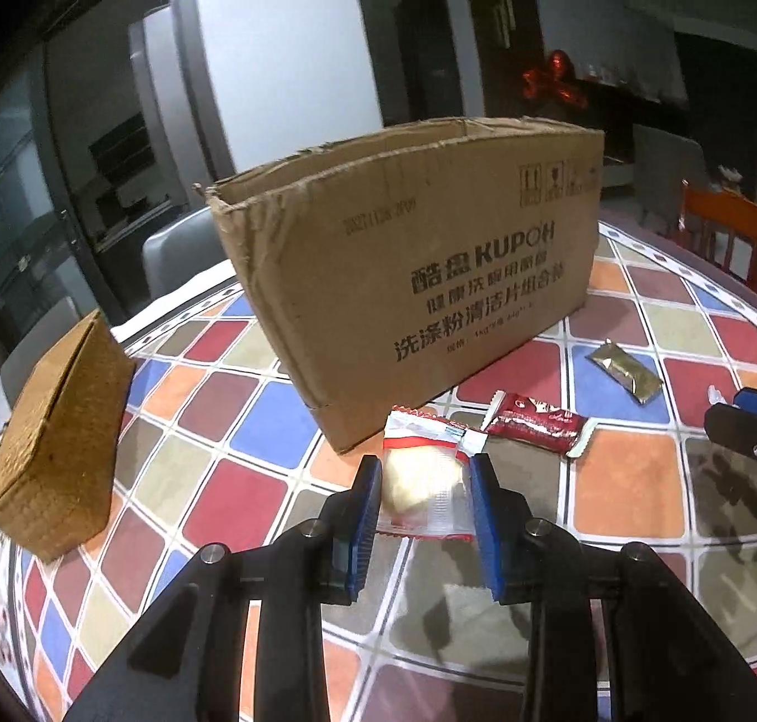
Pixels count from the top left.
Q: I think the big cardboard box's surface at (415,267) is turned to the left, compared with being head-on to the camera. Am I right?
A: No
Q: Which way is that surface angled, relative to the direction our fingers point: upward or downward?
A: Down
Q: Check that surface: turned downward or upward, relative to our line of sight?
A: Down
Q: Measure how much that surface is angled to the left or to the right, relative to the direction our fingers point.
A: Right by 36 deg
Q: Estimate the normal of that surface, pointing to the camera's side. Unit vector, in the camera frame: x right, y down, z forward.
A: x=0.46, y=0.54, z=-0.71
